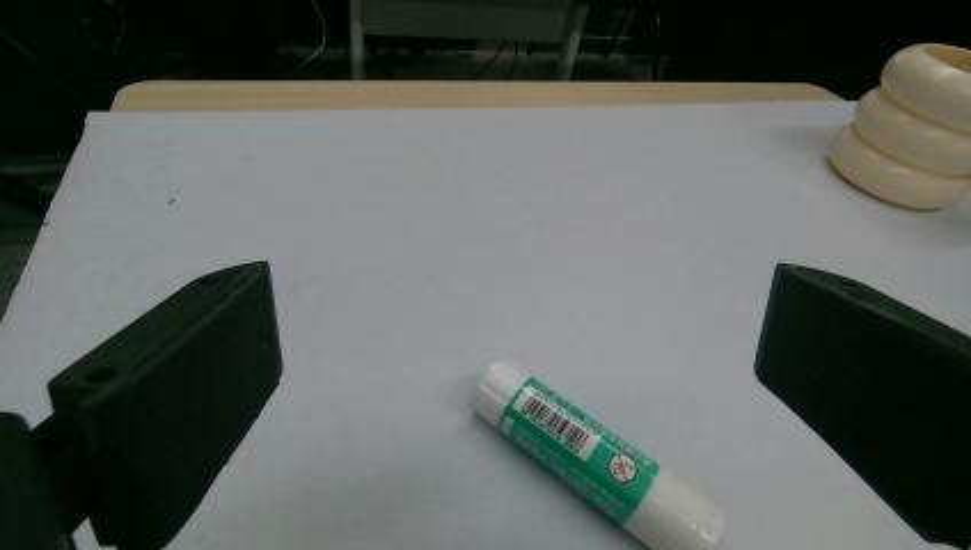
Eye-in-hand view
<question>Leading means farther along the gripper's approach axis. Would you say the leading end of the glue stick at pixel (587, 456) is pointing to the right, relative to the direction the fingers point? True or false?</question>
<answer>False</answer>
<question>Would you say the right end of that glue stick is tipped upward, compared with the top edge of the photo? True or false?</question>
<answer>False</answer>
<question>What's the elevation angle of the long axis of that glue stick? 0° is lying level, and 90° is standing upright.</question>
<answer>1 deg</answer>
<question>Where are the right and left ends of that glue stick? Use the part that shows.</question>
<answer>(714, 546) and (480, 380)</answer>
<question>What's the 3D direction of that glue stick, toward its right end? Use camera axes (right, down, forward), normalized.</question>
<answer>x=0.80, y=0.51, z=-0.32</answer>
